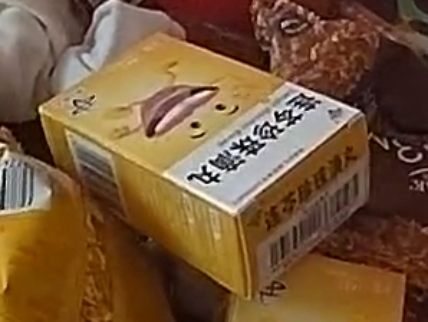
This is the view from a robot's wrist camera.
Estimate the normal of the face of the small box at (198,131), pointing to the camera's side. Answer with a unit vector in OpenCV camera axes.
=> x=-0.16, y=-0.78, z=-0.60
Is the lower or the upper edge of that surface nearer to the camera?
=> the lower edge
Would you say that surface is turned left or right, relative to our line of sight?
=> left
